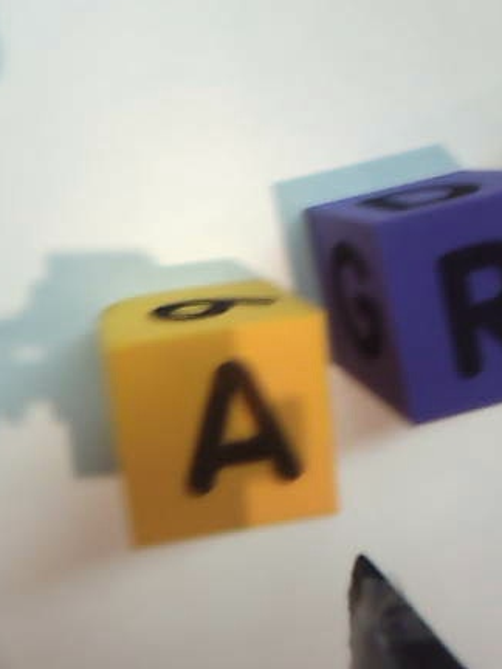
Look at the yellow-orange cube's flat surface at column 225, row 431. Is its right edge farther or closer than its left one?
Farther.

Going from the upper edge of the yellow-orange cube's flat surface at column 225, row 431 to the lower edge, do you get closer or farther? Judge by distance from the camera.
Farther.

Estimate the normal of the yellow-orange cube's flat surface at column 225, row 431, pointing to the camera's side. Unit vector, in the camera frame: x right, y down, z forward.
x=0.23, y=0.27, z=-0.94

